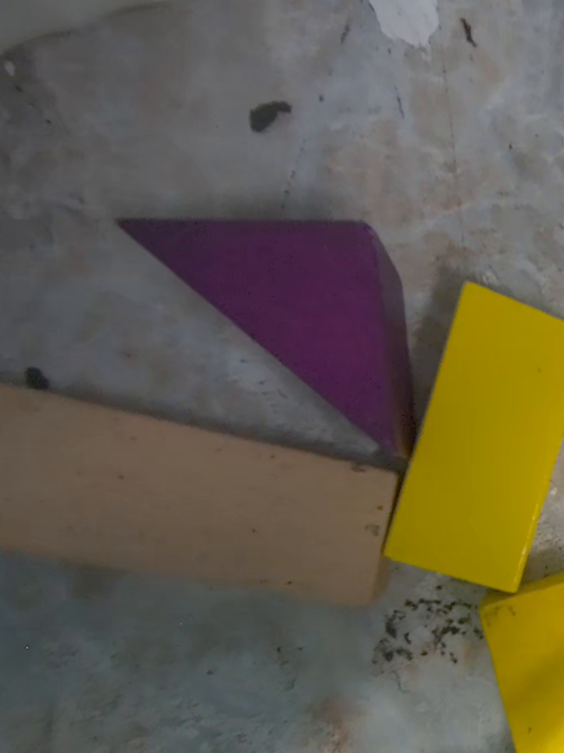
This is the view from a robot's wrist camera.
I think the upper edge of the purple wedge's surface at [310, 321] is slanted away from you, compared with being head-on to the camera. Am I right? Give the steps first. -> Normal (right, down, forward): [-0.35, -0.08, -0.93]
Result: yes
